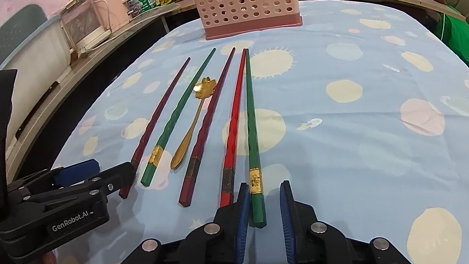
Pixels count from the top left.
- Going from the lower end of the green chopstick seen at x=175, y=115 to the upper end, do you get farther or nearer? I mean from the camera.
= Farther
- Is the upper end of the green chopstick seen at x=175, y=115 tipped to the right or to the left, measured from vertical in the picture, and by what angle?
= 27° to the right
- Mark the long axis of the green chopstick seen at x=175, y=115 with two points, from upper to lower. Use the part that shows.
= x=215, y=48 and x=143, y=186
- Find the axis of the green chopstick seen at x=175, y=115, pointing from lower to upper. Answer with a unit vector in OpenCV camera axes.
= [0.17, -0.74, 0.65]
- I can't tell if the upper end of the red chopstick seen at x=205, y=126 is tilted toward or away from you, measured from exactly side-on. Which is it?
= Away from me
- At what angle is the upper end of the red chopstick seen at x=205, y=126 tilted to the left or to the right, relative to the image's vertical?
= 18° to the right
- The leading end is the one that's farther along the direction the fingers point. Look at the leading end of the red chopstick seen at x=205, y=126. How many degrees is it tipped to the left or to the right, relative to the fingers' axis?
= 2° to the right
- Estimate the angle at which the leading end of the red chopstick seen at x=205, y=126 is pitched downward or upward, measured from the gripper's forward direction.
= 34° upward
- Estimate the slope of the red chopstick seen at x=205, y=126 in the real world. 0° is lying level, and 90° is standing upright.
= 1°
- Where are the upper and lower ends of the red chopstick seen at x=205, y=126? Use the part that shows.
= x=234, y=47 and x=183, y=206
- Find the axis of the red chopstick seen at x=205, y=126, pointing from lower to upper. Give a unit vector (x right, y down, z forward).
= [0.14, -0.73, 0.67]
